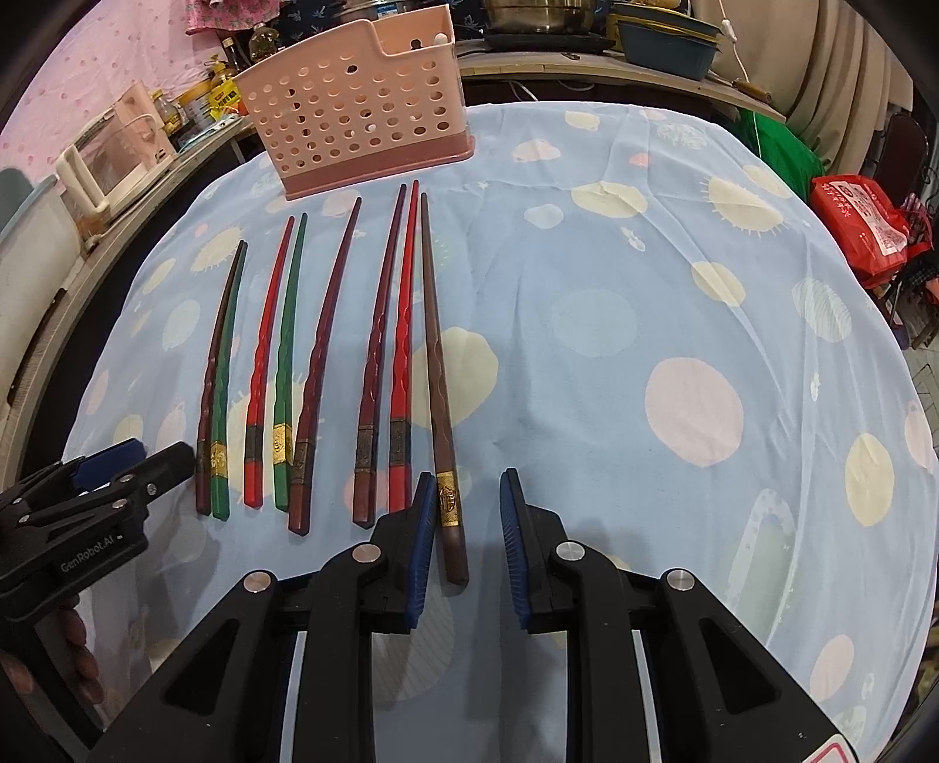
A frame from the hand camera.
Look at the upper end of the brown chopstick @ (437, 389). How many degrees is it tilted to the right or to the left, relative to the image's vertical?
Left by 5 degrees.
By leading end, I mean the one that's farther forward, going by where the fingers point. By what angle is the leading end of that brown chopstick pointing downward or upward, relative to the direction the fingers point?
Up by 44 degrees.
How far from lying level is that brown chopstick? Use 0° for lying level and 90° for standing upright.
1 degree.
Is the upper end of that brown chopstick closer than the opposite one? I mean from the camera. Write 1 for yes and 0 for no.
0
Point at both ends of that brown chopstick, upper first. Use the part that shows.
(423, 193) and (459, 584)
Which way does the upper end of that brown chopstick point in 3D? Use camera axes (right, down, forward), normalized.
[-0.12, -0.83, 0.55]
